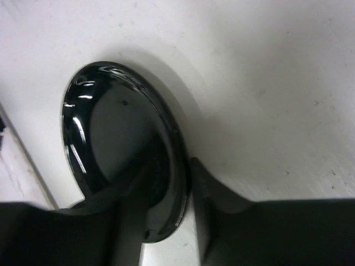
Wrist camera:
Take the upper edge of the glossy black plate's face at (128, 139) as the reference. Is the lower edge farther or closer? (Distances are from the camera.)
Farther.

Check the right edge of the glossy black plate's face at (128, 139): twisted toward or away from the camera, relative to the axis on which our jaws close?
Toward.

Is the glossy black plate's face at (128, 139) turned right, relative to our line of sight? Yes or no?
No.

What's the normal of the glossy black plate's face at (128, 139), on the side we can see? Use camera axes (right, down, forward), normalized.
(-0.57, 0.21, -0.80)

